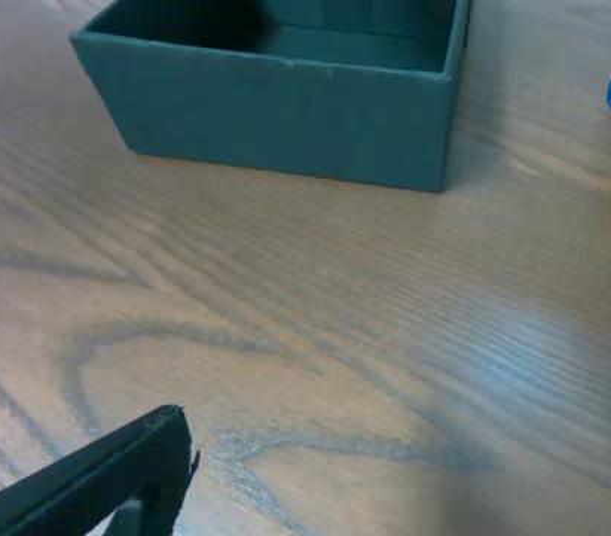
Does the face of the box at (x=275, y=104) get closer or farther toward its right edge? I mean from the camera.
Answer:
closer
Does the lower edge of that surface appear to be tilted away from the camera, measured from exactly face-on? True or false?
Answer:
true
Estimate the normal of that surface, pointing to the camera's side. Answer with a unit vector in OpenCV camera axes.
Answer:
x=-0.26, y=0.81, z=-0.53
